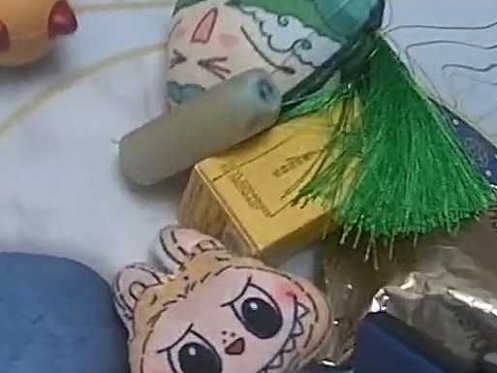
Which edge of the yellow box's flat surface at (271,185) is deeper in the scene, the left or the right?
the right edge

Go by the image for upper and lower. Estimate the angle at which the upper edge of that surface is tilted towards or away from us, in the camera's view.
28° away from us

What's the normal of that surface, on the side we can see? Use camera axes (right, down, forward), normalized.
(0.26, -0.45, -0.86)

